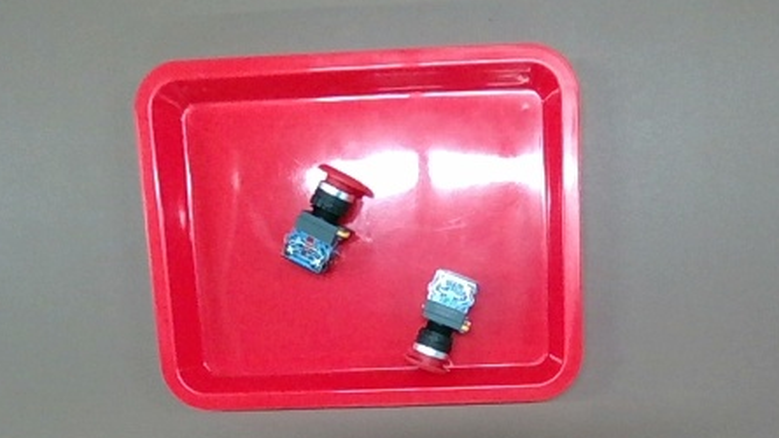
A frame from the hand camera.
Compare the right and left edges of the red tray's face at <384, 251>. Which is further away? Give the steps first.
Normal (right, down, forward): (-0.14, -0.08, -0.99)
Result: The left edge
